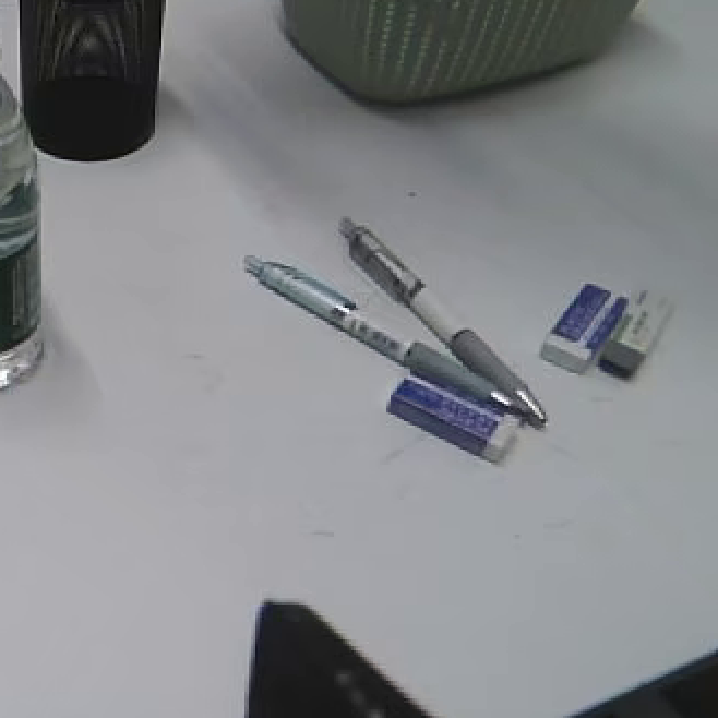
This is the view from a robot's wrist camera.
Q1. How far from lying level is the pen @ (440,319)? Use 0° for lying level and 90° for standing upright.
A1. 1 deg

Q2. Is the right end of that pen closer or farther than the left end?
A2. Closer

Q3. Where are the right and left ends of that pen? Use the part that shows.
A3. (549,420) and (338,224)

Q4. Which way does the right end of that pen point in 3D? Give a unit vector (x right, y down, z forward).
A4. [0.58, 0.64, -0.51]

